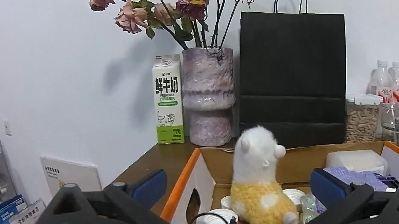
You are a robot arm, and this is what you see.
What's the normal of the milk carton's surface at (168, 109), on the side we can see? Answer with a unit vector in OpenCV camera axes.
(-0.01, 0.17, -0.98)
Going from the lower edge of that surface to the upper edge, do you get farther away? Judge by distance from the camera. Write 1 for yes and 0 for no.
0
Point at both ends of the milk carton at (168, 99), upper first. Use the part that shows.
(166, 54) and (172, 143)
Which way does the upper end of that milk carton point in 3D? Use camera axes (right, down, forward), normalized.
(-0.06, -0.98, -0.16)
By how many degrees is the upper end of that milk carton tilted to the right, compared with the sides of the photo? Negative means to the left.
-4
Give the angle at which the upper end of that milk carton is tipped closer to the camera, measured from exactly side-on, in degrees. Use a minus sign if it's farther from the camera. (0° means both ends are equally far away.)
6
